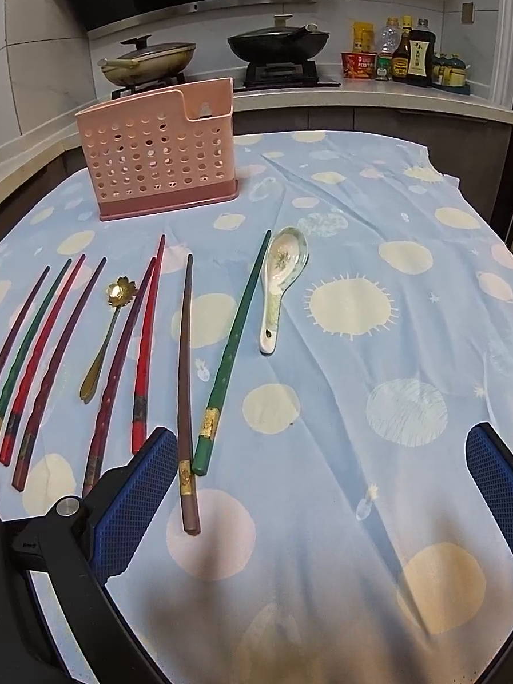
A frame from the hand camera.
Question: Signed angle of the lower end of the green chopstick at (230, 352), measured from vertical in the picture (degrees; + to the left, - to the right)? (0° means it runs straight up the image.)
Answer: 17

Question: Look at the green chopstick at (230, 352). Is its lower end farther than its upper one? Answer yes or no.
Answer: no

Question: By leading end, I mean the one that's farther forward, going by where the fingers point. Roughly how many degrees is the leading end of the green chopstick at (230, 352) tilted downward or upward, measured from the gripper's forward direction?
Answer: up by 30 degrees

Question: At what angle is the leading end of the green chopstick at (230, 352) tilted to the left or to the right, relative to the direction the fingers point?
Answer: right by 3 degrees

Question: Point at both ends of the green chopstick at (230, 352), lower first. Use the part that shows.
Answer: (197, 475) and (270, 230)

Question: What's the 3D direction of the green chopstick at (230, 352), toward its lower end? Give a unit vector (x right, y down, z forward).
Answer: x=-0.18, y=0.72, z=-0.67

